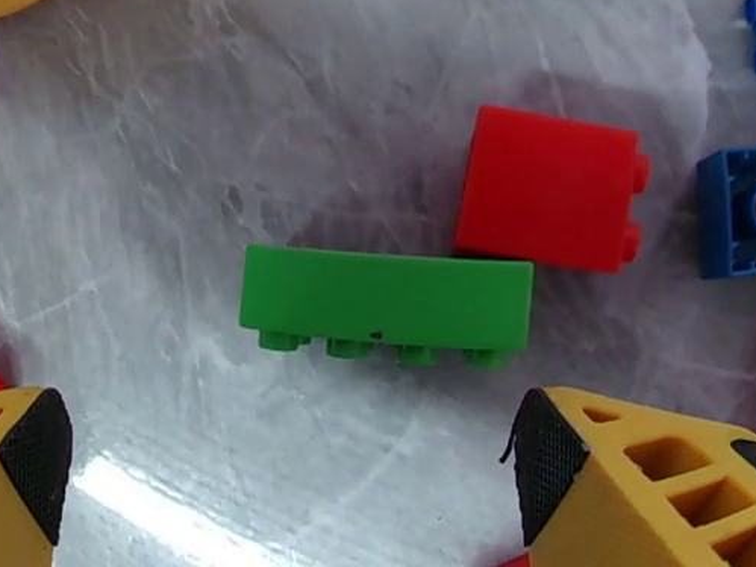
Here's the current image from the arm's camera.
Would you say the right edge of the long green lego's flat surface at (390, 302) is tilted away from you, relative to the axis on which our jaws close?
No

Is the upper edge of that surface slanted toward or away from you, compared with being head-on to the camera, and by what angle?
4 degrees toward

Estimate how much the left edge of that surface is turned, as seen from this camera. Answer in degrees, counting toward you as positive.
-5

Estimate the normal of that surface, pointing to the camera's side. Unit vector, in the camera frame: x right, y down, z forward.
(-0.10, 0.05, -0.99)

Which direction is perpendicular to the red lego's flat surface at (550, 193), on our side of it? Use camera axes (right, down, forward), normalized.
(-0.09, 0.03, -1.00)

